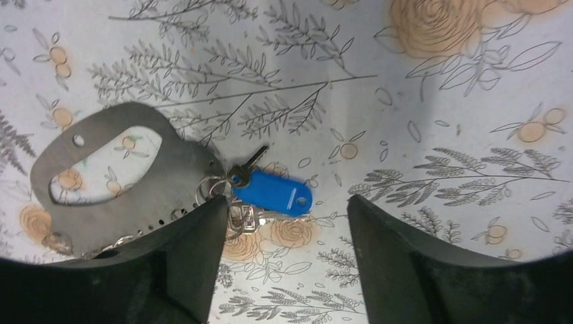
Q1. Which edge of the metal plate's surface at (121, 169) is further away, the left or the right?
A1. The left edge.

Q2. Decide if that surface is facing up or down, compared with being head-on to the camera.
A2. Down.

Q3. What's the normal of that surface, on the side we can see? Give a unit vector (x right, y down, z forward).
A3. [-0.15, 0.36, -0.92]

